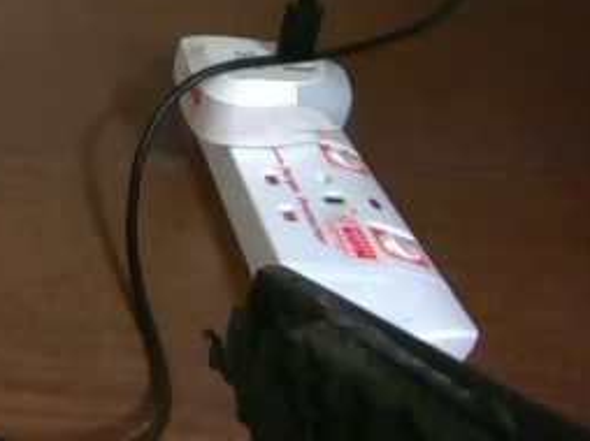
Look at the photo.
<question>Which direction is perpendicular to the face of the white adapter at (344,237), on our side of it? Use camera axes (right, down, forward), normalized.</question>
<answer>x=0.32, y=-0.72, z=-0.62</answer>
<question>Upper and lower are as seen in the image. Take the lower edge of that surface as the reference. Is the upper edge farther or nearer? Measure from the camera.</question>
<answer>farther</answer>
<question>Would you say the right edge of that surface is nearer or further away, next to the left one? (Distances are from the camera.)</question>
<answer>further away</answer>
